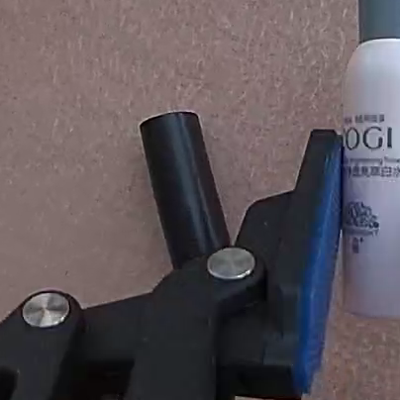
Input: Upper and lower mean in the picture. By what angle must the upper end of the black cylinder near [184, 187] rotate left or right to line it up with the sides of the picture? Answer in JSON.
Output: {"turn": "right", "degrees": 13}
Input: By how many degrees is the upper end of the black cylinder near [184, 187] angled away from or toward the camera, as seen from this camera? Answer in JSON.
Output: {"direction": "away", "degrees": 6}
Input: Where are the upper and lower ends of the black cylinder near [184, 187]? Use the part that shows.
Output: [167, 112] and [203, 262]
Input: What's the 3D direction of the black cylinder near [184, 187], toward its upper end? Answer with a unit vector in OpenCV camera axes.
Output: [-0.22, -0.97, 0.08]
